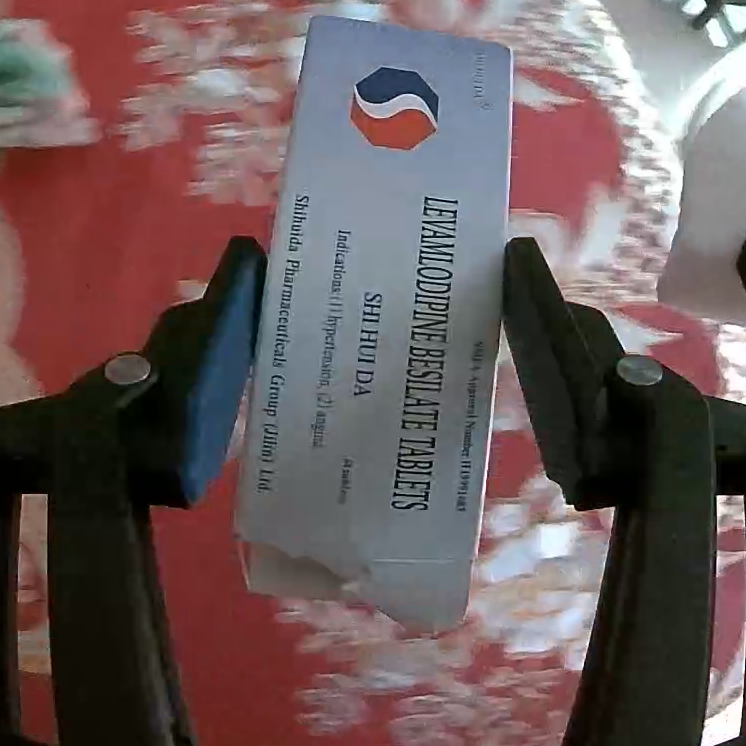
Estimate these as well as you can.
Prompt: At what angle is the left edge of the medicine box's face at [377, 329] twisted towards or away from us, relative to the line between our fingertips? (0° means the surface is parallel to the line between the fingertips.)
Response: Towards by 6°.

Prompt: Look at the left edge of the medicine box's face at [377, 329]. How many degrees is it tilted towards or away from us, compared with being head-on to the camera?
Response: Towards by 7°.

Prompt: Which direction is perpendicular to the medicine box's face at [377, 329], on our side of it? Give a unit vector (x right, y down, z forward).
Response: x=0.11, y=0.01, z=-0.99

